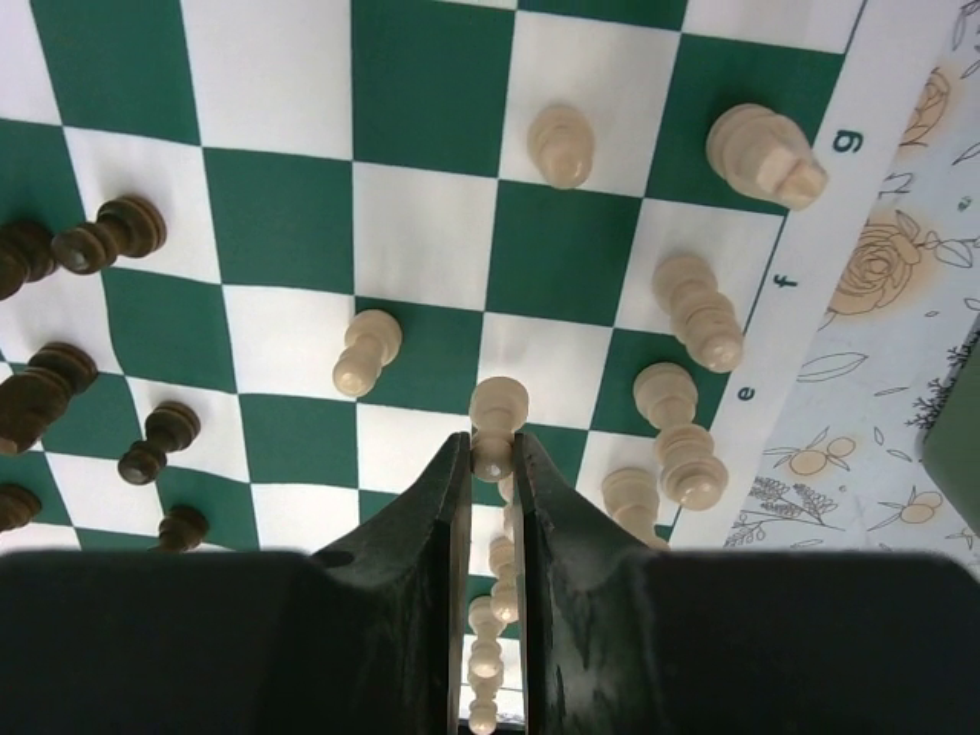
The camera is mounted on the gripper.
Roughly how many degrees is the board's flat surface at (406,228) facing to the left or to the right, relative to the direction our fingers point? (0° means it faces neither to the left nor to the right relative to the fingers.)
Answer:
left by 3 degrees
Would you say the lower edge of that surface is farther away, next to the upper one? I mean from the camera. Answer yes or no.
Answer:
yes
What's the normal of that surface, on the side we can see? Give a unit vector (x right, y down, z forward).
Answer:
x=-0.05, y=0.51, z=-0.86
